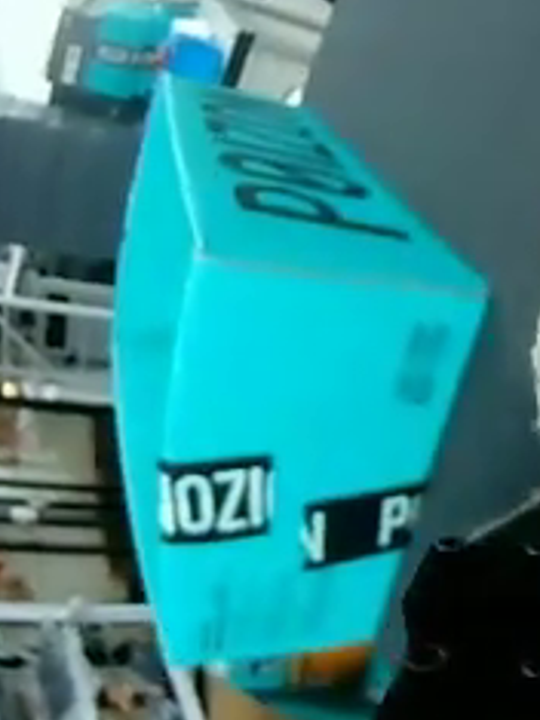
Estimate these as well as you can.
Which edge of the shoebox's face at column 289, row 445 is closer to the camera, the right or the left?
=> the left edge
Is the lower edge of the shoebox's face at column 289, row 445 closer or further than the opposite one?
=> further
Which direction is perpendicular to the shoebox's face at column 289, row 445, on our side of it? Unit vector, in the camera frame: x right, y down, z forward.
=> (0.24, 0.52, -0.82)
